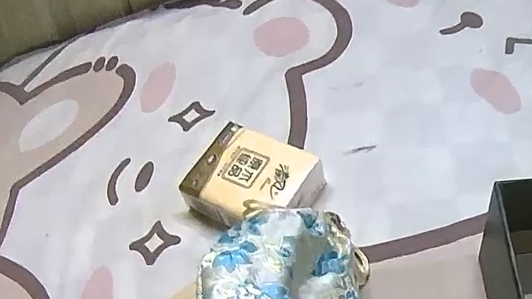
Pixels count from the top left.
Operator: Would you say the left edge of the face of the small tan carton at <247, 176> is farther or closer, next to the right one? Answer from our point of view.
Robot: Farther
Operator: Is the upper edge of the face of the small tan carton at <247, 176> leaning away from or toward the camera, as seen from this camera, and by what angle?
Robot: Away by 37 degrees
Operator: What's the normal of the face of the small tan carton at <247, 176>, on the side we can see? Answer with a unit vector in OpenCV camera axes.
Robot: [-0.25, -0.62, -0.74]
